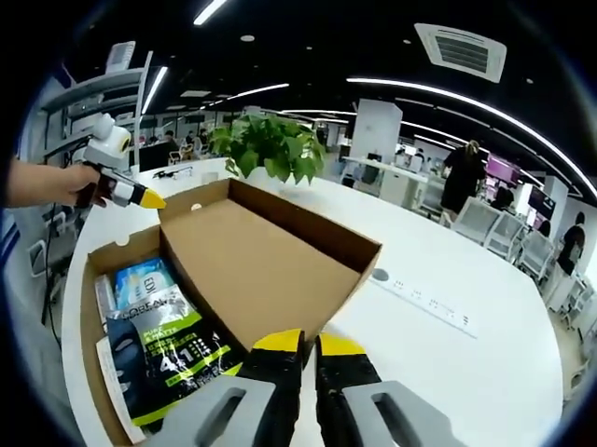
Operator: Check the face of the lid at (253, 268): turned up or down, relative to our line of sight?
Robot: Up
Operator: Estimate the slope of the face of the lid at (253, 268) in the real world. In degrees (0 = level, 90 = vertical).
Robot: 9°
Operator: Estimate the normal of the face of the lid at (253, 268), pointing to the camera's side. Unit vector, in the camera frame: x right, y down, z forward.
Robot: x=0.02, y=-0.84, z=-0.54
